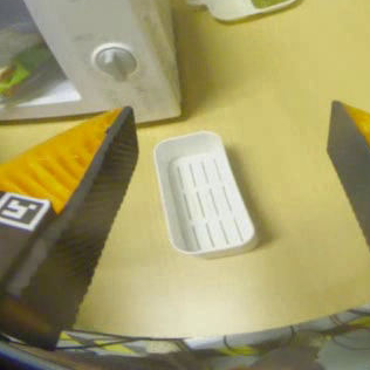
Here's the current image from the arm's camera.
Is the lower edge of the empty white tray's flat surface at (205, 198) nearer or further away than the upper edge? nearer
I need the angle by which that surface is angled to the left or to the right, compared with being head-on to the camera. 13 degrees left
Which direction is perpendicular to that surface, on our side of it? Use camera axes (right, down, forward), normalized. x=-0.26, y=-0.36, z=-0.90
